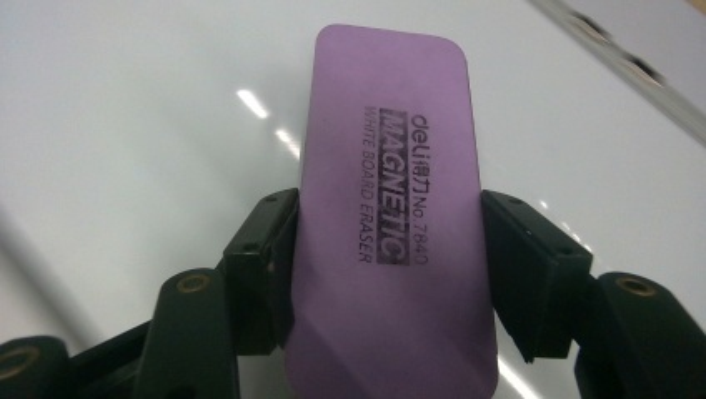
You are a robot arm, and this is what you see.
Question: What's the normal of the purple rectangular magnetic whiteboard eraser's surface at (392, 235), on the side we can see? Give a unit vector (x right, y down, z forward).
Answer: (0.08, -0.26, -0.96)

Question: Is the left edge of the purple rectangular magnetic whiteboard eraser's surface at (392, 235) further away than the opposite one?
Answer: nope

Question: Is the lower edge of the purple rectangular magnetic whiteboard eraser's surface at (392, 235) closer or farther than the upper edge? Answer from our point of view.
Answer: closer

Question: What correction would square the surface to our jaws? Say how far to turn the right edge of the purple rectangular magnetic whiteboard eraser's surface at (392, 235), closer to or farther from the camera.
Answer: turn it 4 degrees closer to the camera

